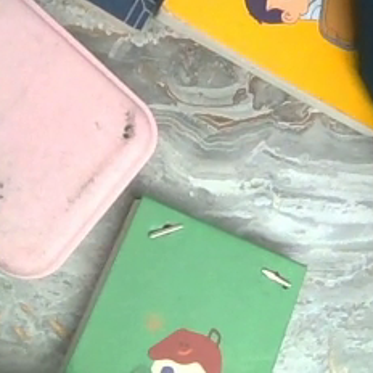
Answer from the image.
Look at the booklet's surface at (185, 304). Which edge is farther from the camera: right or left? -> the right edge
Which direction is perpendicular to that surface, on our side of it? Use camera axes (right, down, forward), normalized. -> [0.28, 0.02, -0.96]
